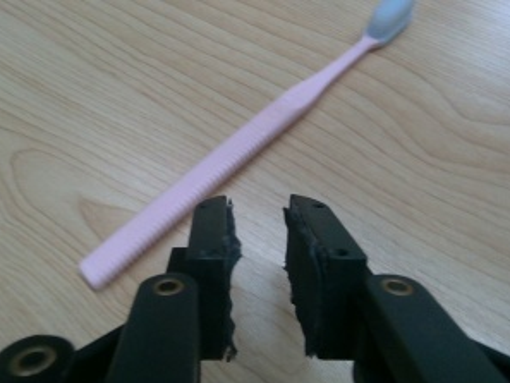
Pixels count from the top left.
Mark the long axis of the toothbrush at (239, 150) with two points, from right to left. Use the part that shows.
(414, 3) and (85, 279)
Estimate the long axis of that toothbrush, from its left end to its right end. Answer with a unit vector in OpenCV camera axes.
[0.69, -0.62, 0.36]
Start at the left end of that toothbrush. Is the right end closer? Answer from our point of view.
no
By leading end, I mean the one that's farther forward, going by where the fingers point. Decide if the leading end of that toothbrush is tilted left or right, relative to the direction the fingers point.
right
